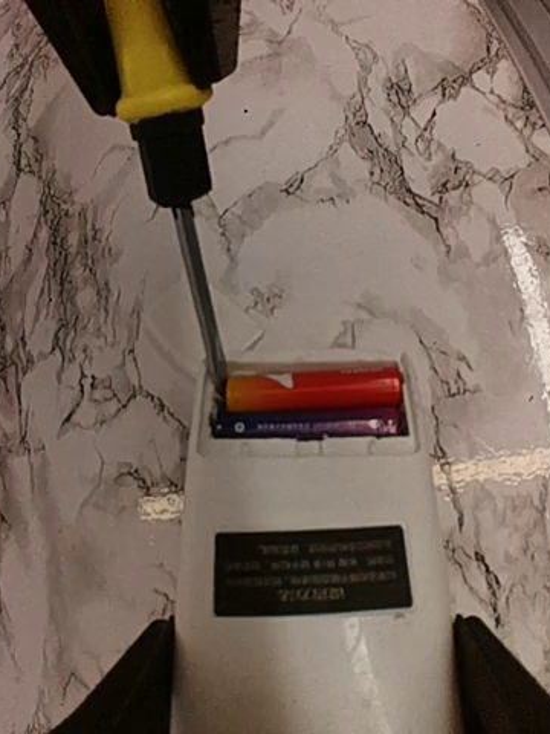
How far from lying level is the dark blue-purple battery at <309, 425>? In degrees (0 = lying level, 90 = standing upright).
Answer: 15 degrees.
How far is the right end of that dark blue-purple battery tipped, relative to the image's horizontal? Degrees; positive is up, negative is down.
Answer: 2
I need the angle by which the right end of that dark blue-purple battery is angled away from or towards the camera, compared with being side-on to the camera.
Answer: 4 degrees away from the camera.
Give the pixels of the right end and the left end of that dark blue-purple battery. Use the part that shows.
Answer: <405, 421> and <212, 428>
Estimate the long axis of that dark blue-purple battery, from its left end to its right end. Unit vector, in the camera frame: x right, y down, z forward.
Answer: (1.00, -0.03, 0.00)
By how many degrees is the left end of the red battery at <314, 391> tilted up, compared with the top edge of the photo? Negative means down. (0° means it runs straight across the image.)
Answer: -3
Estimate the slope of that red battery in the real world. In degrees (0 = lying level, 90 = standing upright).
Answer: 13 degrees.
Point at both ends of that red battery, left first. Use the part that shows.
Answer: <226, 395> and <403, 387>
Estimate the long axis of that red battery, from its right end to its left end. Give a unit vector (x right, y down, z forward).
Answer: (-1.00, 0.04, 0.03)
